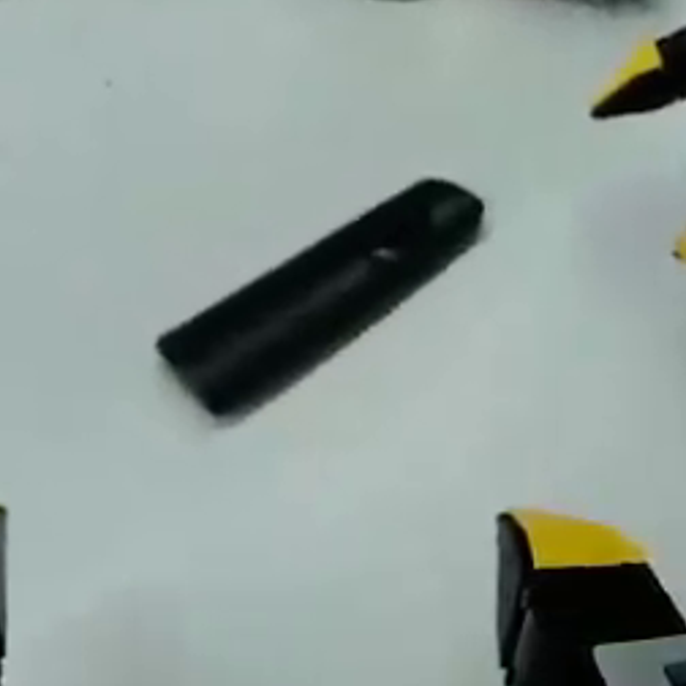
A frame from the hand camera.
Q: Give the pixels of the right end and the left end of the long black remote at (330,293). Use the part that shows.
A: (474,192) and (183,388)
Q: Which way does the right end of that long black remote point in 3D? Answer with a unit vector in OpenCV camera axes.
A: [0.71, -0.52, 0.47]
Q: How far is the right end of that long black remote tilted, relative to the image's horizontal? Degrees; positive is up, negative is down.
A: 34
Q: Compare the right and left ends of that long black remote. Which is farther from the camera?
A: The right end
